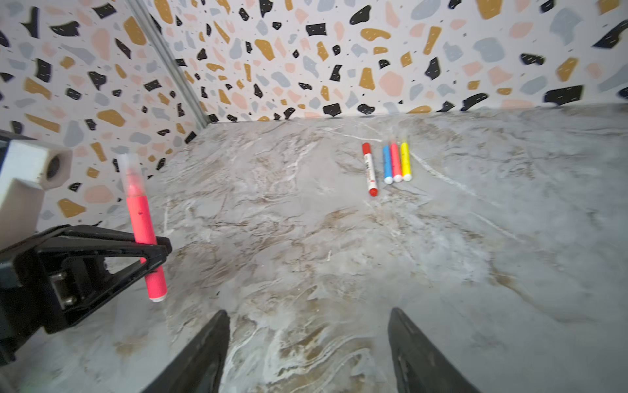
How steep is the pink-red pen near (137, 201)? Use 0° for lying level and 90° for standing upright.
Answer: 55°
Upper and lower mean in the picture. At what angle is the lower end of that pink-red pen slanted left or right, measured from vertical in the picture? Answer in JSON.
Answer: {"direction": "right", "degrees": 13}
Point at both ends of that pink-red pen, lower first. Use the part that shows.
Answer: (147, 247) and (126, 154)
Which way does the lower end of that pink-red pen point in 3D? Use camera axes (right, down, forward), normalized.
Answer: x=0.10, y=0.98, z=0.17
